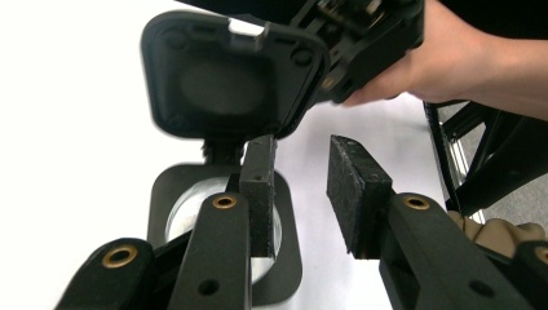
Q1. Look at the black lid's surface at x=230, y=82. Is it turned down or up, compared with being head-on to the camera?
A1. down

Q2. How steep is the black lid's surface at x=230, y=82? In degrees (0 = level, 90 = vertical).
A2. 90°

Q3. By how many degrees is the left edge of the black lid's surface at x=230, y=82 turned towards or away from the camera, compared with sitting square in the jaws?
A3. 8° towards

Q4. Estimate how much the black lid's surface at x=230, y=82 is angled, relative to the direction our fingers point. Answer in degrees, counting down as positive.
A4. 42

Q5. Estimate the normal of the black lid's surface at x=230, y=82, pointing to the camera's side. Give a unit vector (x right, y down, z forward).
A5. [0.13, 0.86, -0.49]

